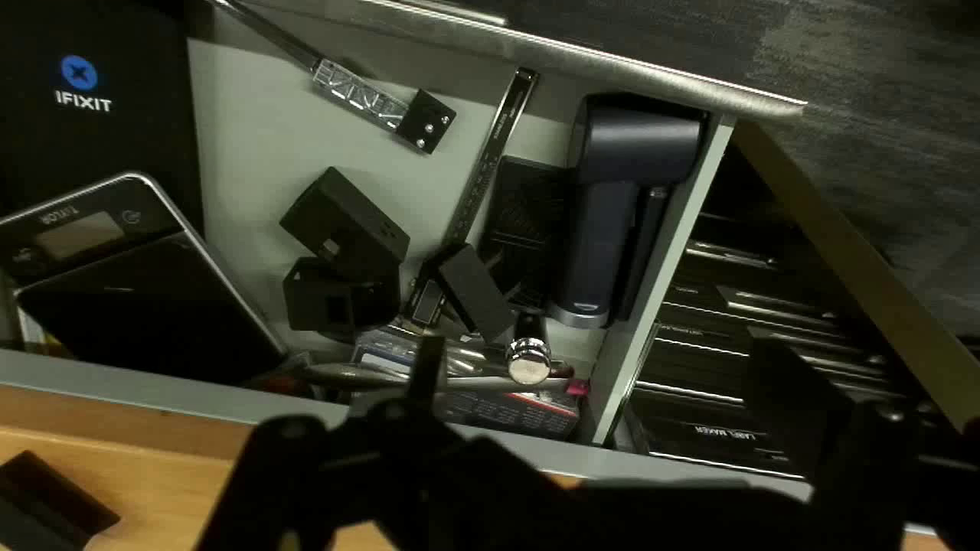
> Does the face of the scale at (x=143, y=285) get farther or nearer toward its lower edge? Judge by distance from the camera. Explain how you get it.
Normal (right, down, forward): [0.07, 0.50, -0.87]
Result: Farther
